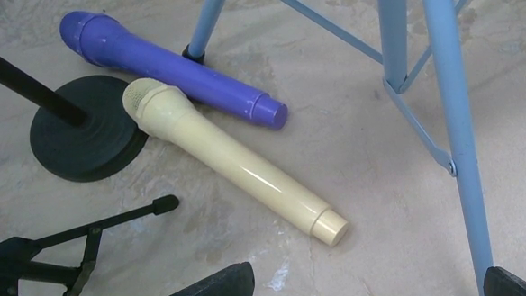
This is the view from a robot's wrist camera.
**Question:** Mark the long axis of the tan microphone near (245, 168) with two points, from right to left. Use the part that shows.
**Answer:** (342, 236) and (128, 85)

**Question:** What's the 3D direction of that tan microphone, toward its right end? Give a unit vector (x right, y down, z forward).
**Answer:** x=0.72, y=0.50, z=-0.47

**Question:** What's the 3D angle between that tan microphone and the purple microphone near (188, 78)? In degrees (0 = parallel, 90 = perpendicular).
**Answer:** 10°

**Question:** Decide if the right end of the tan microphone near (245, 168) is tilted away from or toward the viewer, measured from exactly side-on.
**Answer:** toward

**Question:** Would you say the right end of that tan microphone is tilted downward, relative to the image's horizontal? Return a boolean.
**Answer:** true

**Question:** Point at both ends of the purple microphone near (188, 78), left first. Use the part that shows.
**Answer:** (60, 23) and (286, 119)

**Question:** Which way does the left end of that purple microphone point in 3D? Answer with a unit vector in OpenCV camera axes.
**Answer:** x=-0.83, y=-0.36, z=0.43

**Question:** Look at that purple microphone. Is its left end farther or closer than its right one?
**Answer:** farther

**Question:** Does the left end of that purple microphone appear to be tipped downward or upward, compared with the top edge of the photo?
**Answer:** up

